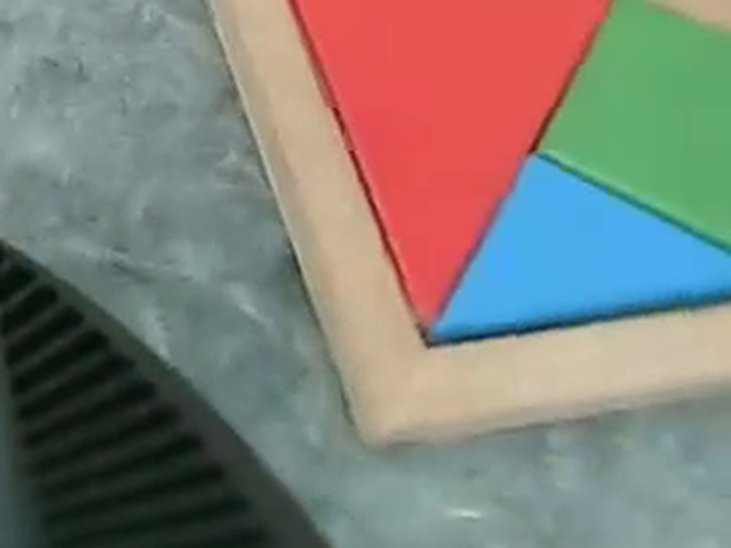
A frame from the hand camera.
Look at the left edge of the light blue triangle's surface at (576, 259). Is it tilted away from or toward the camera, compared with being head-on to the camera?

Toward.

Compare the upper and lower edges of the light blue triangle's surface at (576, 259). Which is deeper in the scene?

Upper.

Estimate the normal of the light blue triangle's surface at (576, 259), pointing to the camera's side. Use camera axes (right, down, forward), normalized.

x=0.29, y=-0.35, z=-0.89

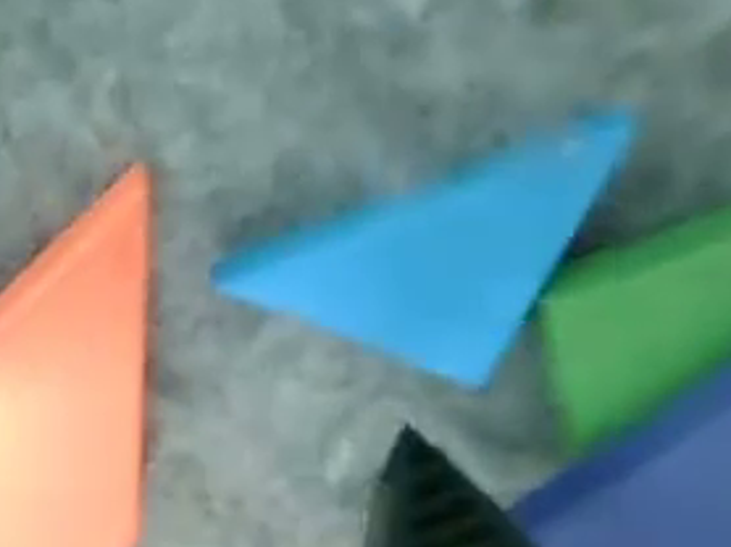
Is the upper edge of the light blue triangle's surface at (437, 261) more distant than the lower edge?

No.

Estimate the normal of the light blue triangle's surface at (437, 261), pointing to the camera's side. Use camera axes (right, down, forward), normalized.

x=0.16, y=0.27, z=-0.95

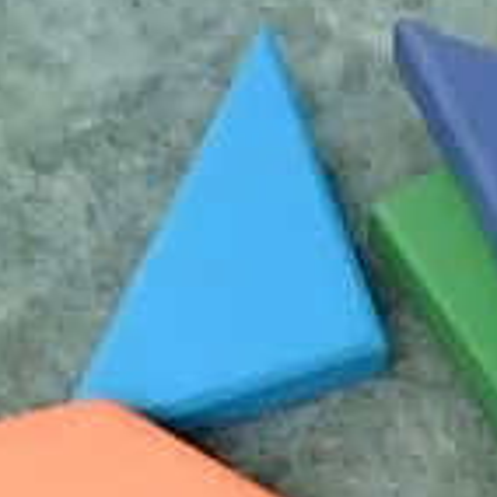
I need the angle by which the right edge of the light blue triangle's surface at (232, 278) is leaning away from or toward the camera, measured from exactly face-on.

Toward by 8 degrees.

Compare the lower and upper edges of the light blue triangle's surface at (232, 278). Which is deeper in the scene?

Upper.

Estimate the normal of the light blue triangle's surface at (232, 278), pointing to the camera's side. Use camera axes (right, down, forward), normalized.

x=-0.10, y=-0.49, z=-0.86

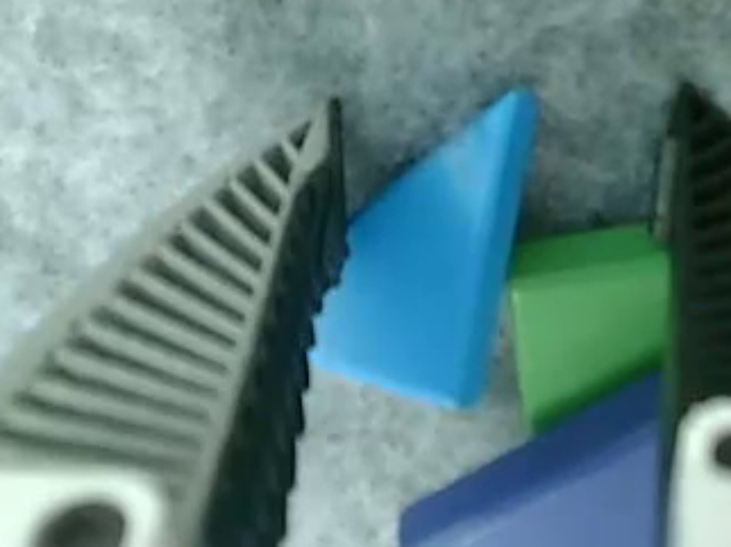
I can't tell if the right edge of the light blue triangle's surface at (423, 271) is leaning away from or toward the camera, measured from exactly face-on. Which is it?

Toward.

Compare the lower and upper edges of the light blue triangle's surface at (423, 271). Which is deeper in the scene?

Lower.

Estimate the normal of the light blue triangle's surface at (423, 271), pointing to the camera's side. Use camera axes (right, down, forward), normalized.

x=-0.41, y=0.33, z=-0.85

